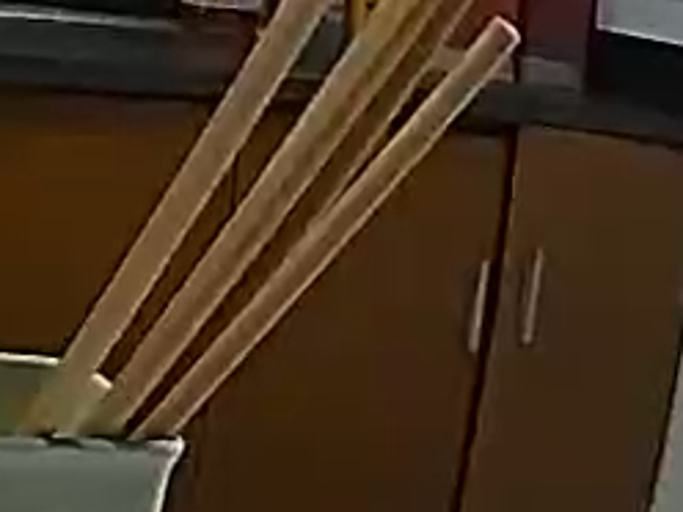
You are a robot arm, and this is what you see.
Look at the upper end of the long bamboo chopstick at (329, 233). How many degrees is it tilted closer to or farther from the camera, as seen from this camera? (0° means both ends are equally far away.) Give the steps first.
Ends: upper (507, 19); lower (141, 441)
Axis, lower to upper (right, down, forward): x=0.67, y=-0.71, z=-0.19
Result: Closer to the camera by 11°
